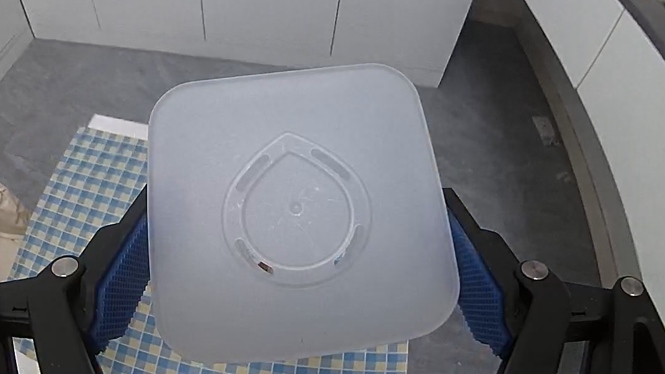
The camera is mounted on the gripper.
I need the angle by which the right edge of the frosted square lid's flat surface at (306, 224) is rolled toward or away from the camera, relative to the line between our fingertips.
toward by 1°

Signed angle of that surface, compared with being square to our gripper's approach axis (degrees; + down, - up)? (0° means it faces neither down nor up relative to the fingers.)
-41

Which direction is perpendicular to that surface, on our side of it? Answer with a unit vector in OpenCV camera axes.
x=0.08, y=-0.20, z=-0.98

